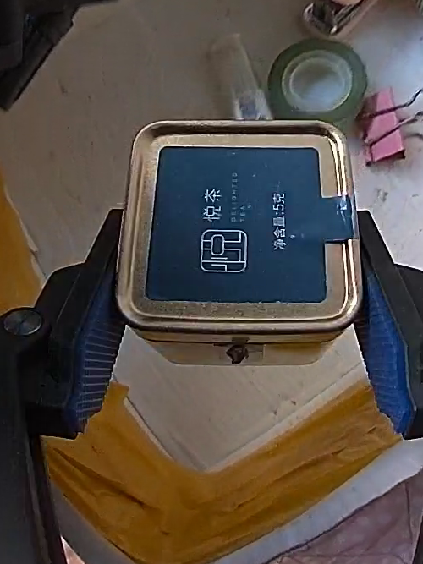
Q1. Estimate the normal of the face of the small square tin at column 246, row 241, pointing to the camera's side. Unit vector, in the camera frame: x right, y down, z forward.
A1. [-0.08, -0.28, -0.96]

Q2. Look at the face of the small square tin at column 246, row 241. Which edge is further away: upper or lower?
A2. the upper edge

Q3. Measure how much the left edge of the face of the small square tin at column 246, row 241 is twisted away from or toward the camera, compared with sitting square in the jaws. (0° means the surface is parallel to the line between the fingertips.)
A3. away from the camera by 2°

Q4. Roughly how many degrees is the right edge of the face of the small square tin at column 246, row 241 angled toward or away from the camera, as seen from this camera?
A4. toward the camera by 1°

